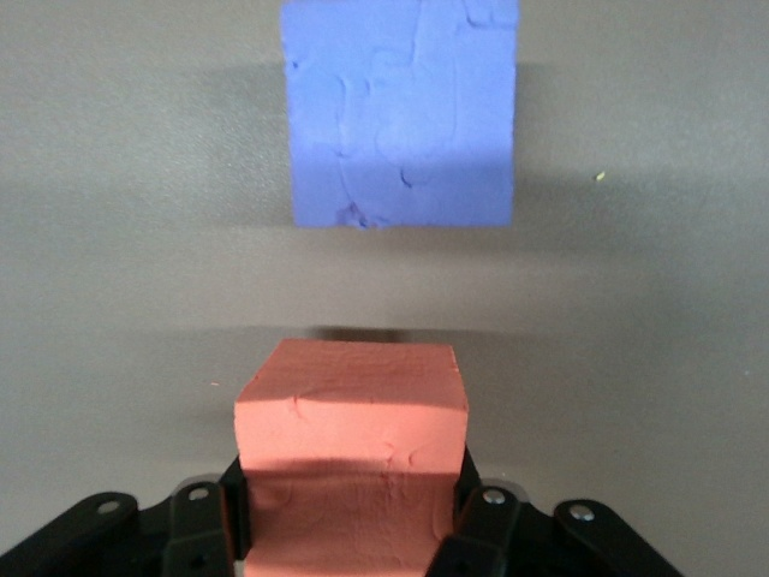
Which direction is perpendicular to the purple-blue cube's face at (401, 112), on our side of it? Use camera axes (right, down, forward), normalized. [0.00, 0.23, -0.97]
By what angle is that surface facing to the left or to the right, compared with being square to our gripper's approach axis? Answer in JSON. {"direction": "right", "degrees": 1}
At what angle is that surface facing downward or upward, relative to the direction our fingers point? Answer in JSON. {"direction": "down", "degrees": 9}
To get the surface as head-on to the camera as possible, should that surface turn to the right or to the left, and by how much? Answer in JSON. {"turn": "left", "degrees": 2}
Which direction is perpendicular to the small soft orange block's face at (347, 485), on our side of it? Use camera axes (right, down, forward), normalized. [0.01, 0.20, -0.98]
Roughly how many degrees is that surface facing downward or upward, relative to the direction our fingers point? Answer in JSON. {"direction": "down", "degrees": 7}
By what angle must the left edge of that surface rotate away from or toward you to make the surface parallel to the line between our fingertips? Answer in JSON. {"turn": "away", "degrees": 1}
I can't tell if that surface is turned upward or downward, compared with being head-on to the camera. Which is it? Down.
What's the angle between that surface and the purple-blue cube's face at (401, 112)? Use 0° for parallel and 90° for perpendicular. 2 degrees.
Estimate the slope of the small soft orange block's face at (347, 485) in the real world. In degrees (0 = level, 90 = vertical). 2 degrees.
